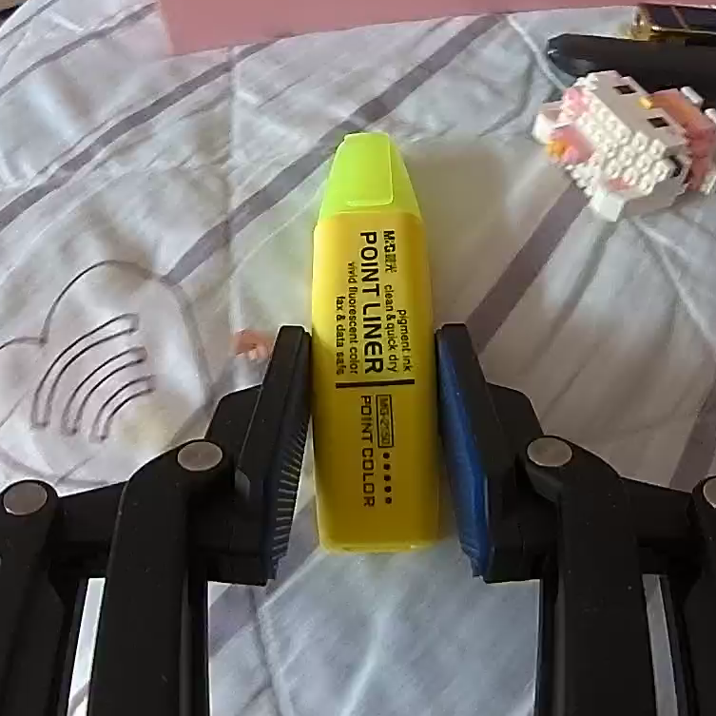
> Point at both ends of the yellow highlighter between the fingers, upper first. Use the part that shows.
(368, 132) and (380, 550)
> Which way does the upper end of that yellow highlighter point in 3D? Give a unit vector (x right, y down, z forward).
(-0.01, -0.93, 0.38)
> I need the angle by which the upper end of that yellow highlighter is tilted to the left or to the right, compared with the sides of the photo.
left by 2 degrees
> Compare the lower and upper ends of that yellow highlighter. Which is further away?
upper
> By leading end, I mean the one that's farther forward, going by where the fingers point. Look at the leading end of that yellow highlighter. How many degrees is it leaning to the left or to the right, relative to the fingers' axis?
left by 1 degree
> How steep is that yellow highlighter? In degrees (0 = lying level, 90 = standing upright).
5 degrees
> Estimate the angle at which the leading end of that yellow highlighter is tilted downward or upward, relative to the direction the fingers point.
up by 36 degrees
